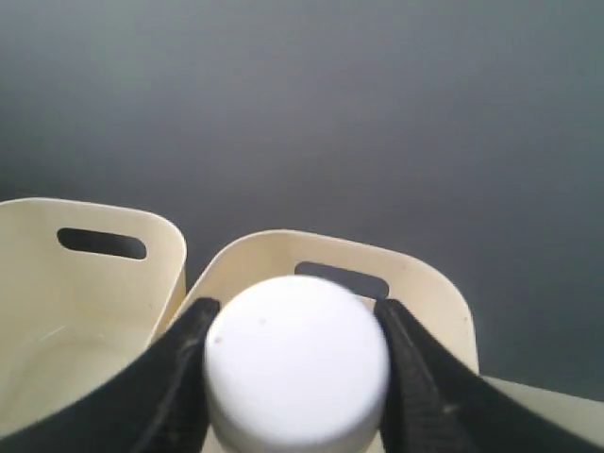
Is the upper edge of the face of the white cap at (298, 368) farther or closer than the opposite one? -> Farther
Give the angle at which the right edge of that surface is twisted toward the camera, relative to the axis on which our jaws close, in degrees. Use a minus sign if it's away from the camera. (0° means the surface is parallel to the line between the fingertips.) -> -3
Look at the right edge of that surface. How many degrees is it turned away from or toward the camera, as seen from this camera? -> 5° away
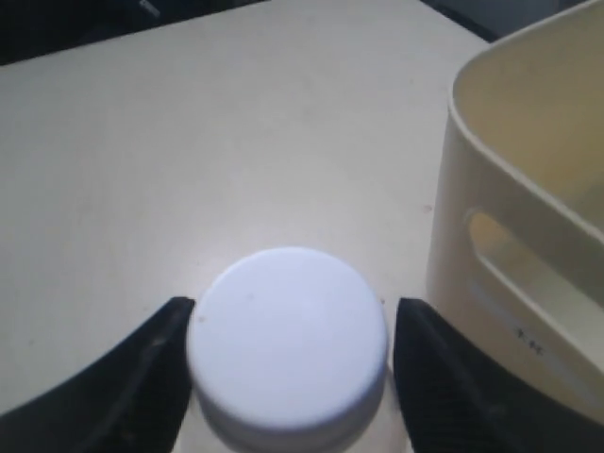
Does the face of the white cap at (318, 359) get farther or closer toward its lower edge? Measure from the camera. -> Closer
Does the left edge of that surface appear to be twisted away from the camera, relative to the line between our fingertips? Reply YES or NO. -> YES
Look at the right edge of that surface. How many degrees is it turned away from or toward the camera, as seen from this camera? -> 5° toward
